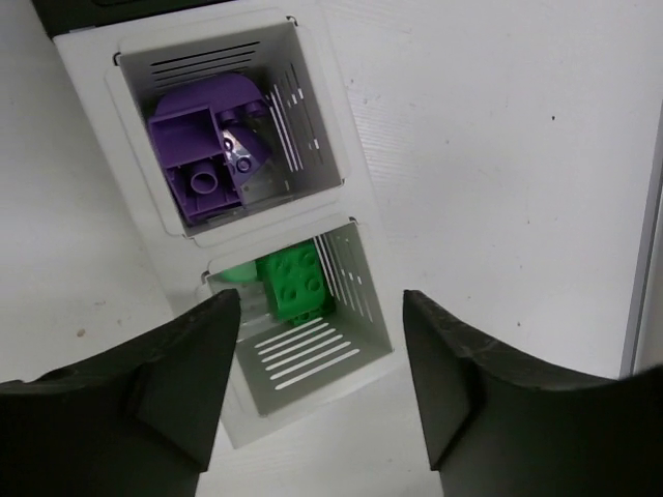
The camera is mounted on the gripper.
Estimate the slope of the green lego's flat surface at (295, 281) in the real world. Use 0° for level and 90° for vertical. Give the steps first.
Normal (right, down, forward): x=0.43, y=0.18, z=-0.88
Up: x=0.35, y=0.12, z=-0.93
Result: 6 degrees
